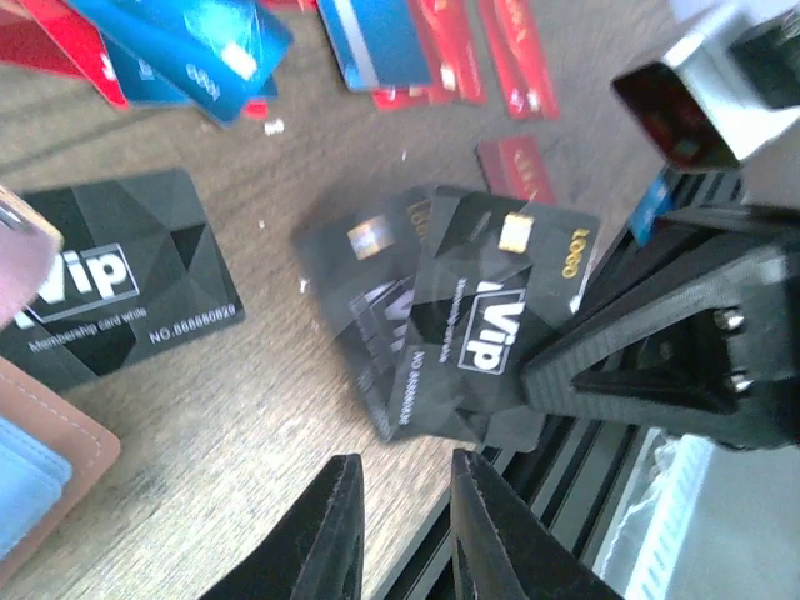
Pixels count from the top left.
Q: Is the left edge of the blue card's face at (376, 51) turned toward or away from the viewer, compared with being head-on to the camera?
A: toward
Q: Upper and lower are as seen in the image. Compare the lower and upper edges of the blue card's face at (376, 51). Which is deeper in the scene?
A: upper
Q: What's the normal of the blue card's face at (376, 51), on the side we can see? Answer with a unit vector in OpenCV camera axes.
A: [0.62, -0.17, -0.76]
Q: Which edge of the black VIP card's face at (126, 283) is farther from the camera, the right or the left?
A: right
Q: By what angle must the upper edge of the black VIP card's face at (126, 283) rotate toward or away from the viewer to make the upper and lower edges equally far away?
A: turn it 12° toward the viewer
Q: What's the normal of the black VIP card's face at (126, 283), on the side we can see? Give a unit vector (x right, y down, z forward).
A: [0.61, -0.17, -0.77]
